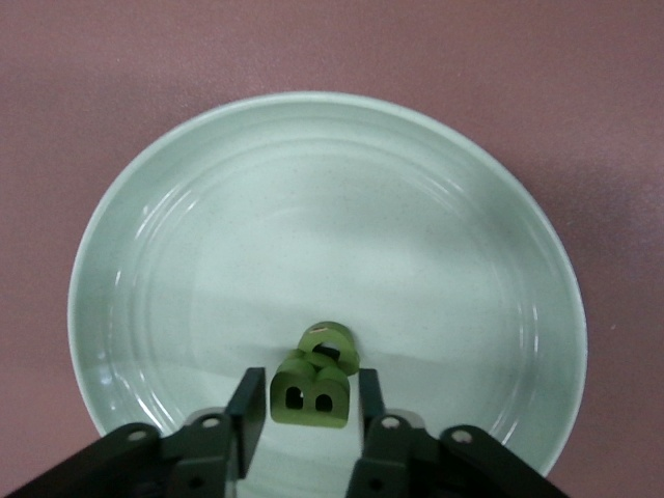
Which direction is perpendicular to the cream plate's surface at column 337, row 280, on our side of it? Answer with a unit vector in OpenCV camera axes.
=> [-0.11, 0.23, -0.97]
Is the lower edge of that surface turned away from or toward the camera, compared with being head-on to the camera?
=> Away from the camera
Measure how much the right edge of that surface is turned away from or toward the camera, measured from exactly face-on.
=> 6 degrees toward the camera
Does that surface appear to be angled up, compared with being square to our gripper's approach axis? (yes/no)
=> No
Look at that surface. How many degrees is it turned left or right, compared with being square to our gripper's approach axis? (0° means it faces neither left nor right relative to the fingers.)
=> 6 degrees left
